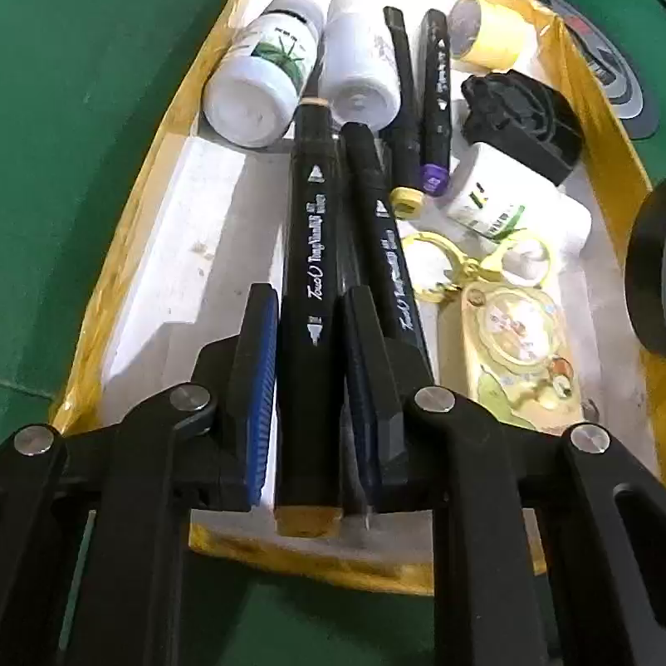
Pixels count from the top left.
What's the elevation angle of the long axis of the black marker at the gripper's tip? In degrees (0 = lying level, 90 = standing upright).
2 deg
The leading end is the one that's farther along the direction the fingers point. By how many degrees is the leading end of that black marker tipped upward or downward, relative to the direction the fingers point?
32 deg up
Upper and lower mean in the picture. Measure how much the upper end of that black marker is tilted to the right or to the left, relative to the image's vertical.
1 deg right
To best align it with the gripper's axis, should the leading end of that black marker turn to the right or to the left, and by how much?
turn it 2 deg left
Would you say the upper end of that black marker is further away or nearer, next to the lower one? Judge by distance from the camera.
further away
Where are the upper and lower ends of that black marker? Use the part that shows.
(x=315, y=98) and (x=308, y=536)
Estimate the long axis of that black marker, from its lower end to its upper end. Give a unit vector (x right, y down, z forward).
x=-0.01, y=-0.92, z=0.40
